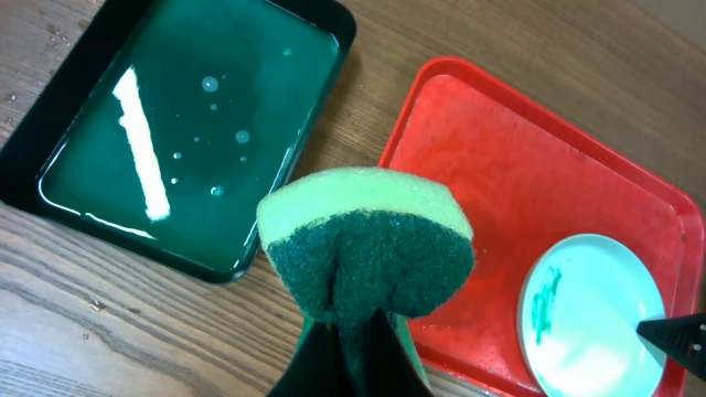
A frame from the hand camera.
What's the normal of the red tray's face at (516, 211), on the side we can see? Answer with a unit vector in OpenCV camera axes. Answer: [0.24, -0.16, -0.96]
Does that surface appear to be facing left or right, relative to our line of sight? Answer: Right
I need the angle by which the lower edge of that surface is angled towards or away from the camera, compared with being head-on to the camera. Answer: 9° towards
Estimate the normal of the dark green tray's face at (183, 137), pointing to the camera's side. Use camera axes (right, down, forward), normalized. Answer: [0.24, -0.17, -0.96]
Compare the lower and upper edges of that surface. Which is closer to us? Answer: Lower
